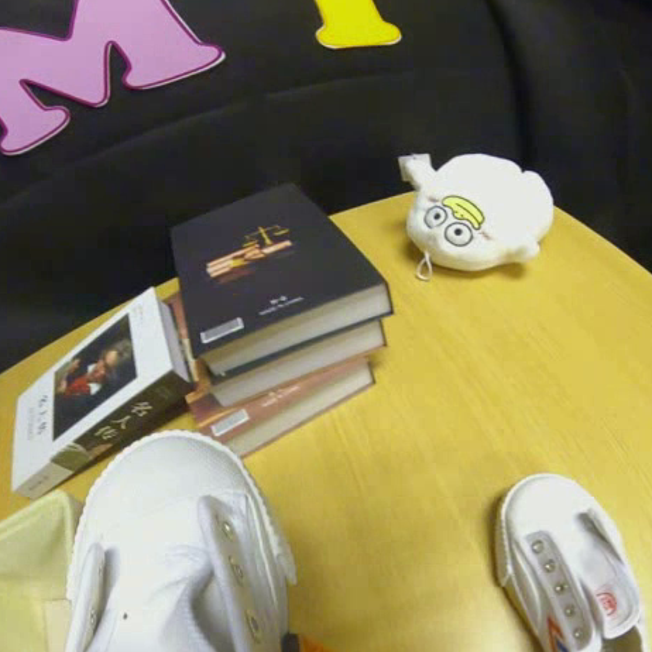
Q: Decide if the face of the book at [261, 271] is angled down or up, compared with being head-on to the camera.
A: Up
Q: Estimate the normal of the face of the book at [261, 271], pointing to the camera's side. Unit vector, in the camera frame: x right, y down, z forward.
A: x=-0.23, y=-0.71, z=-0.67
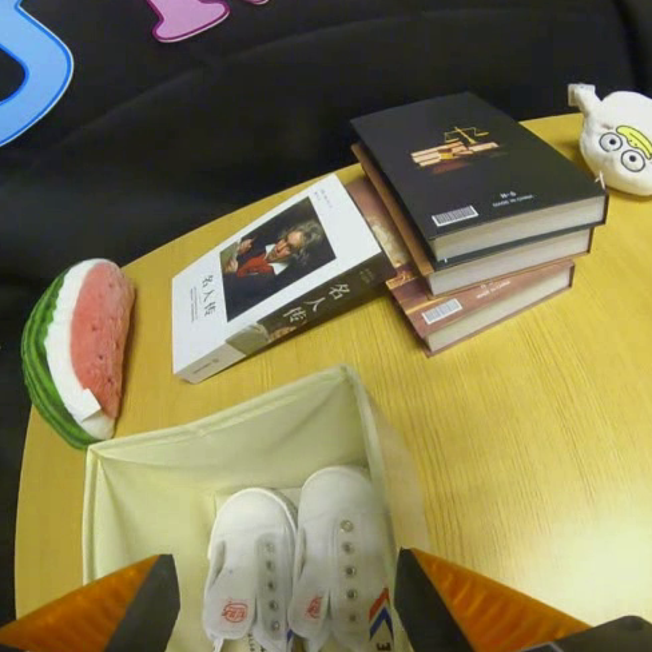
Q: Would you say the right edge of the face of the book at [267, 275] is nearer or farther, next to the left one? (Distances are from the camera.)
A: Nearer
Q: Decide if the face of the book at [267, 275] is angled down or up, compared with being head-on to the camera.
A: Up
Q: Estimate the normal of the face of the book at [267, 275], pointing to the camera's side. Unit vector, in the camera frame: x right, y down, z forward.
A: x=-0.53, y=-0.42, z=-0.74
